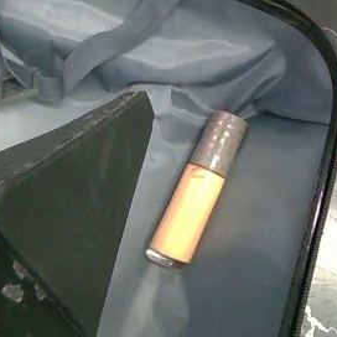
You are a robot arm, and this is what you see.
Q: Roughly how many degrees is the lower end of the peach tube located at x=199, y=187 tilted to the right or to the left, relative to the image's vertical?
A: left by 26°
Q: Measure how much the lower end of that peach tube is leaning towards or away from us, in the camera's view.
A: towards by 5°
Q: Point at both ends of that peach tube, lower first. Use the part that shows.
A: x=162, y=265 and x=234, y=115
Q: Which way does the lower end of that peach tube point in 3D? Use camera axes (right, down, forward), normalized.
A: [-0.44, 0.89, -0.08]
